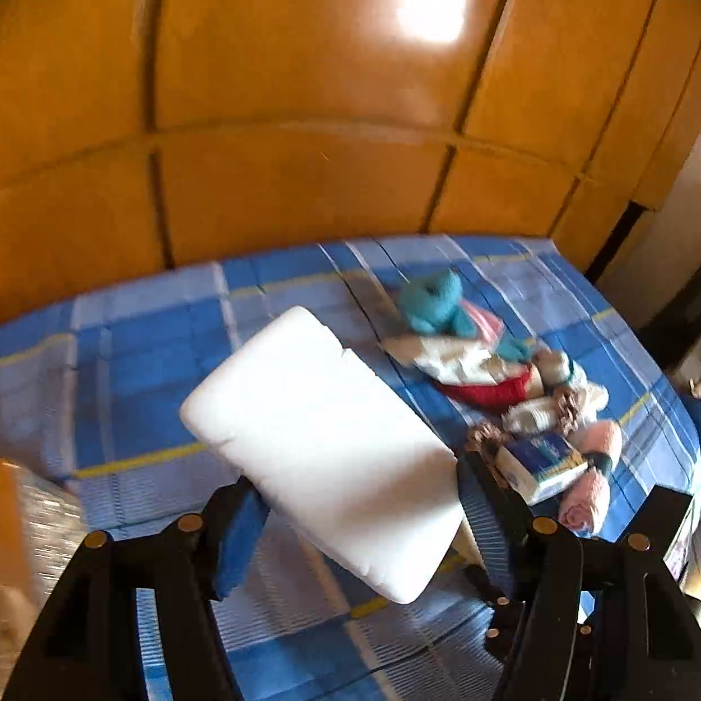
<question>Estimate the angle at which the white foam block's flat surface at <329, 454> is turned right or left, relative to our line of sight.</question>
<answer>right by 12 degrees</answer>
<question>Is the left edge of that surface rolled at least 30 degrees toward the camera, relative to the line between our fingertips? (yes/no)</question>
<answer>no</answer>
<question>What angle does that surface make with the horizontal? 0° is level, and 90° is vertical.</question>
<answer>17 degrees</answer>
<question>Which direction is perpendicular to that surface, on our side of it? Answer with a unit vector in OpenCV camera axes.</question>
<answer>x=0.27, y=-0.39, z=-0.88</answer>
